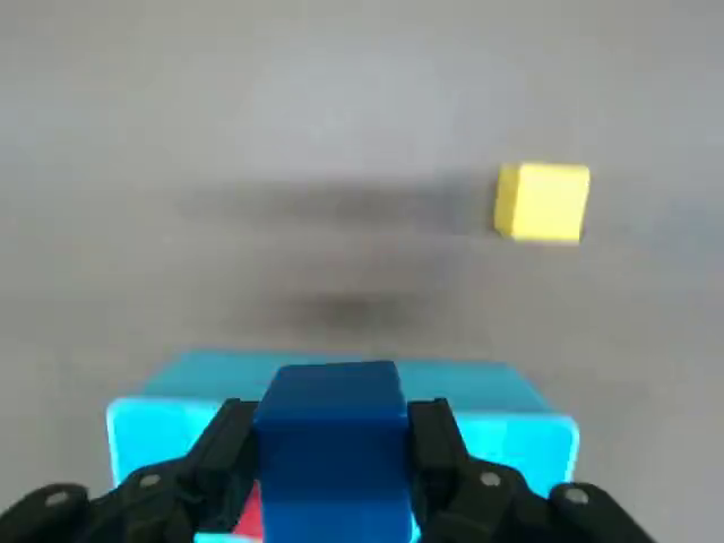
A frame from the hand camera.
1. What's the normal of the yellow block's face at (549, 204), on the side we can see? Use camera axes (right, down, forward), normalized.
x=-0.01, y=0.26, z=-0.97
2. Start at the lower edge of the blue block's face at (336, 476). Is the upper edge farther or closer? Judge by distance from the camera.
Closer
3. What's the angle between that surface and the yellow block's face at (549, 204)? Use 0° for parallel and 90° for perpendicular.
5 degrees
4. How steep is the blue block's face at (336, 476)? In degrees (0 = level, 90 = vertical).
6 degrees
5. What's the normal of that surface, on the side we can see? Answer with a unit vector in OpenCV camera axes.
x=0.00, y=0.17, z=-0.99
